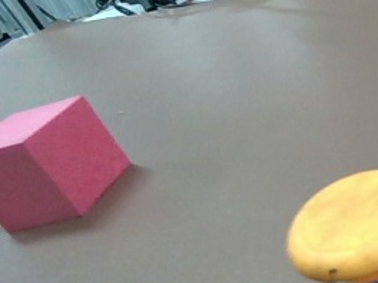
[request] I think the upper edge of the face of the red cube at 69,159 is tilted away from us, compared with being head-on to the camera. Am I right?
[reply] Yes.
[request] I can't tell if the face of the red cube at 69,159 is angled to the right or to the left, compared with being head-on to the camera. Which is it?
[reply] To the right.
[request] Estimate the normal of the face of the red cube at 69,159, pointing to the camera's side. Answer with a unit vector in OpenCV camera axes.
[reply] [0.80, -0.21, -0.57]
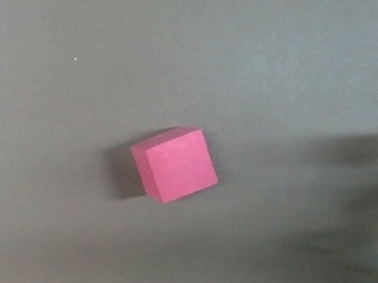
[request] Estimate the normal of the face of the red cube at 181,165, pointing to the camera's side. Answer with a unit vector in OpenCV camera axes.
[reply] [0.33, 0.06, -0.94]
